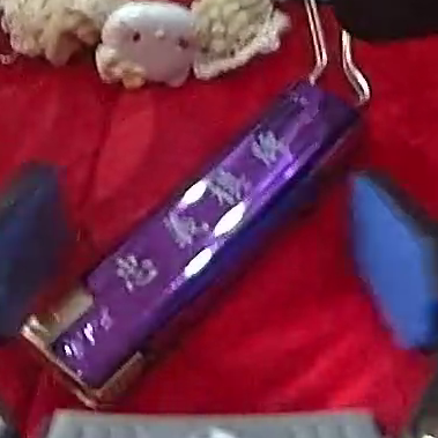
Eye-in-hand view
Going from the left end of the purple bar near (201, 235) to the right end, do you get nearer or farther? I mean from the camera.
farther
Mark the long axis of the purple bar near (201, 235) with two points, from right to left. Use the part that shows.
(340, 94) and (59, 370)
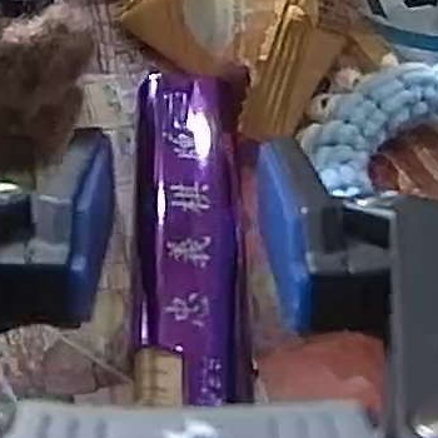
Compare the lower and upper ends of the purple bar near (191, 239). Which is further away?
upper
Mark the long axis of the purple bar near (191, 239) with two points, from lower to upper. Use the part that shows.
(195, 405) and (187, 72)
